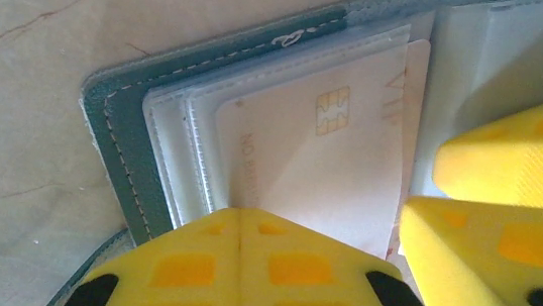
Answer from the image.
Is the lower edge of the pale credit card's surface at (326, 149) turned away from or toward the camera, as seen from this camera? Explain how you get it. Normal (right, down, forward): (0.44, 0.52, -0.73)
Result: away from the camera
